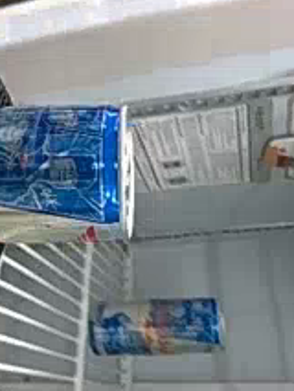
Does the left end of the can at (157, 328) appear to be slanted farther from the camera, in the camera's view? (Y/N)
Y

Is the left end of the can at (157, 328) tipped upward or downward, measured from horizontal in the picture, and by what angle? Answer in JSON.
{"direction": "down", "degrees": 4}

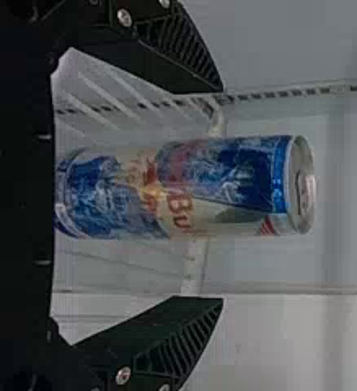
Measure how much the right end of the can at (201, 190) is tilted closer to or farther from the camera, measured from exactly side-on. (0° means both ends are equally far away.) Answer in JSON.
{"direction": "closer", "degrees": 32}

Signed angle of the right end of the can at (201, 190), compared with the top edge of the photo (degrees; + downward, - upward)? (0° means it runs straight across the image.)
-4

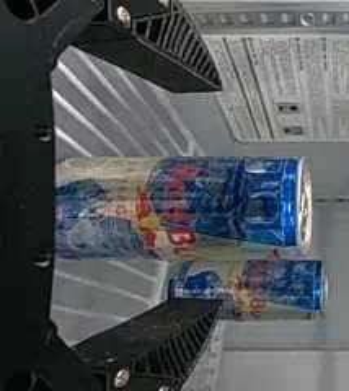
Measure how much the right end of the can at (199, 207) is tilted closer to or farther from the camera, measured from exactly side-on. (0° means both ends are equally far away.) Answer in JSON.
{"direction": "closer", "degrees": 26}

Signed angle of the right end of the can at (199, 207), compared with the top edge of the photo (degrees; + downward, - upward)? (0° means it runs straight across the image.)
-2

